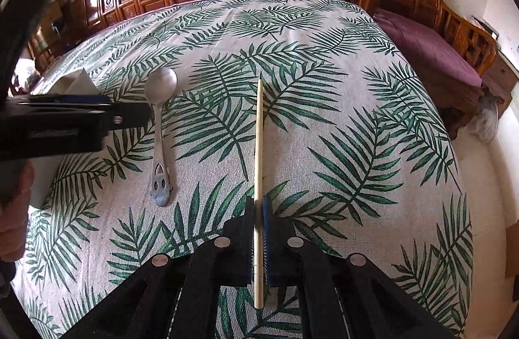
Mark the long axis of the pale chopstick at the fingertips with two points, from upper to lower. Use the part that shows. (259, 78) and (258, 308)
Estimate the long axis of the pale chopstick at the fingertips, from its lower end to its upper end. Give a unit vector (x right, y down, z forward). (0.00, -0.90, 0.44)
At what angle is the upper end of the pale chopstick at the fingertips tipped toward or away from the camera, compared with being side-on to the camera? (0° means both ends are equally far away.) away by 27 degrees
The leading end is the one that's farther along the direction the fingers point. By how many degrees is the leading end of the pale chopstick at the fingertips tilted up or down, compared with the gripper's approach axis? up by 45 degrees
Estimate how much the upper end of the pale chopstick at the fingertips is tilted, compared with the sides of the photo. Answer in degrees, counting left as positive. 0
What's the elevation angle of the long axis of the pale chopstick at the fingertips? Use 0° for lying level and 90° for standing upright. 2 degrees
